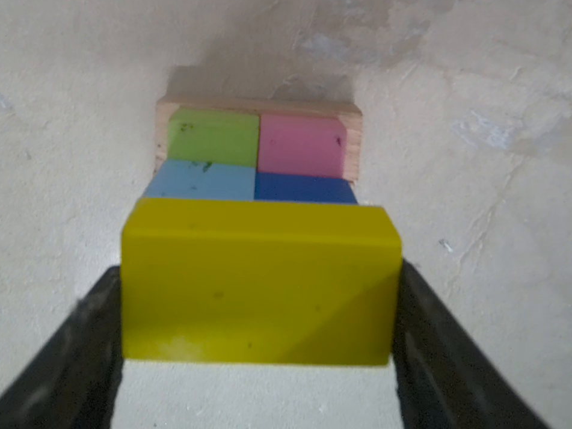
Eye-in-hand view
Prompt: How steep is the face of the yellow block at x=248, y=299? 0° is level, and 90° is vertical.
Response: 3 deg

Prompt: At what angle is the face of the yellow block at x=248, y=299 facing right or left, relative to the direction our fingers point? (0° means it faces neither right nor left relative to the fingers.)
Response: 0 deg

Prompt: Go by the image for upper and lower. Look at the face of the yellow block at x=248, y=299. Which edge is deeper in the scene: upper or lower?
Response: Lower

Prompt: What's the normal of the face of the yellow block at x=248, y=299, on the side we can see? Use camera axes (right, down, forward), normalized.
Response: [0.07, 0.40, -0.91]

